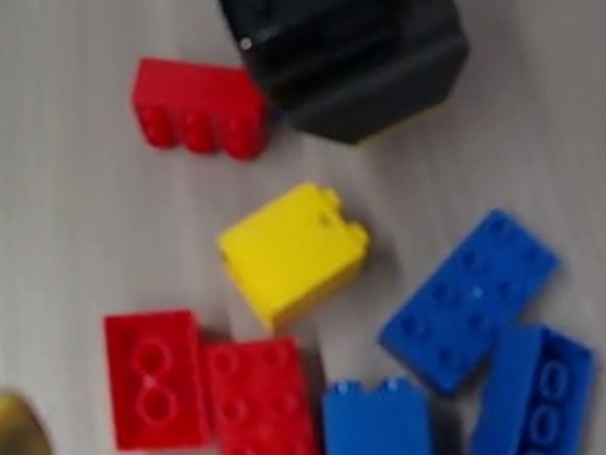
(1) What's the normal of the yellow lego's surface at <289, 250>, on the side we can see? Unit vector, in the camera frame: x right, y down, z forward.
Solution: x=0.03, y=-0.33, z=-0.94
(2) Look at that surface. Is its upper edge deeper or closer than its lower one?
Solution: deeper
